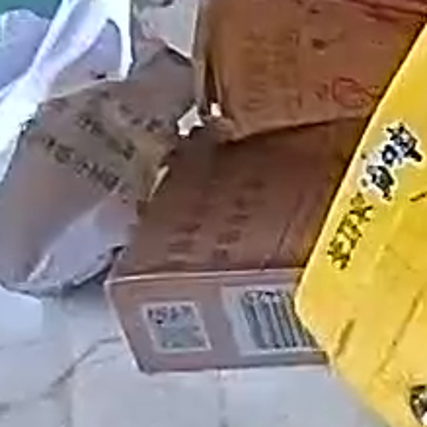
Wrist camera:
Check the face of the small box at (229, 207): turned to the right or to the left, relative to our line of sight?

Left.

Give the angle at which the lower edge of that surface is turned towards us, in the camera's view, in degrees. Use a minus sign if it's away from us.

55

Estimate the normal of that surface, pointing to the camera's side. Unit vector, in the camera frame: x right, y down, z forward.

[-0.20, -0.80, -0.57]

